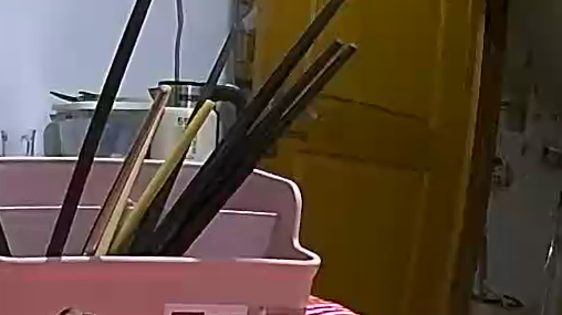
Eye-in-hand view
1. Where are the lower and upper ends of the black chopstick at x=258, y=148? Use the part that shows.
x=167, y=257 and x=350, y=42
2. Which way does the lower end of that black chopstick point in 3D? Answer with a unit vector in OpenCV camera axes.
[-0.64, 0.77, -0.02]
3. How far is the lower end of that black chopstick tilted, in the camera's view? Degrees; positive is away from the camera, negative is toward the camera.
-1
